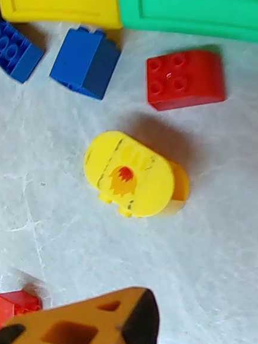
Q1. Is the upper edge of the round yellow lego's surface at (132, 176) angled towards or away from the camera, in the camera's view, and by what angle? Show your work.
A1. Normal (right, down, forward): (-0.41, -0.12, -0.90)
Result: 7° away

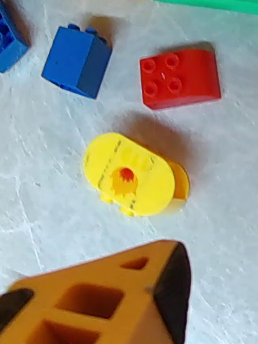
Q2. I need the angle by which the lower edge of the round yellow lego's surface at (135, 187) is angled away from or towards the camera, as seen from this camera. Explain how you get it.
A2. Normal (right, down, forward): (-0.39, -0.08, -0.92)
Result: 3° towards

